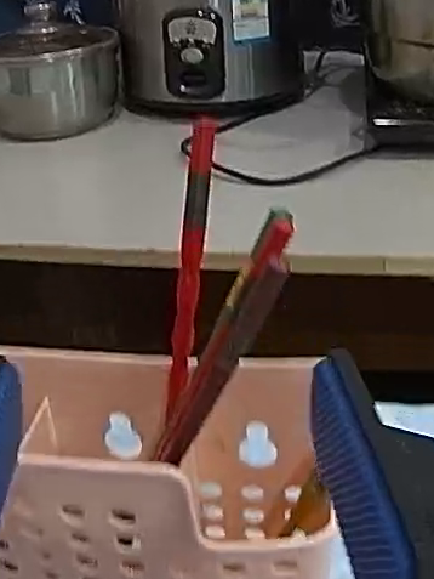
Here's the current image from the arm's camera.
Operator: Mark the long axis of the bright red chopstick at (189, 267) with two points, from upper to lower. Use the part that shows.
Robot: (205, 115) and (173, 419)
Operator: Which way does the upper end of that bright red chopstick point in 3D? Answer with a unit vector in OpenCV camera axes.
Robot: (0.11, -0.98, -0.17)
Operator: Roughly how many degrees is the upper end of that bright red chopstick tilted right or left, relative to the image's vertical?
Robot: 6 deg right
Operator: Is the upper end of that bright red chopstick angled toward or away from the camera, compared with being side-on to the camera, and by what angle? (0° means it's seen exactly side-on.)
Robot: 9 deg toward the camera
